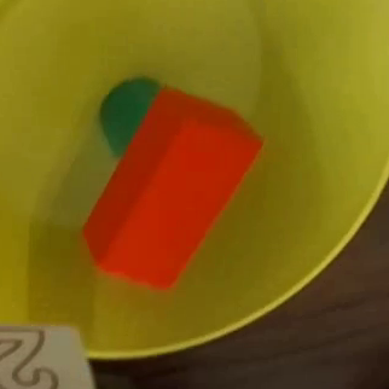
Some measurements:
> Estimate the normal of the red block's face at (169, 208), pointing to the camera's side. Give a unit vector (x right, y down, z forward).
(0.28, 0.45, -0.85)
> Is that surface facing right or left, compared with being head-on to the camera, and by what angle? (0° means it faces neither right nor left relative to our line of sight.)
17° right.
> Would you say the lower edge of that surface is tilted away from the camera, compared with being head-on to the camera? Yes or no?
Yes.
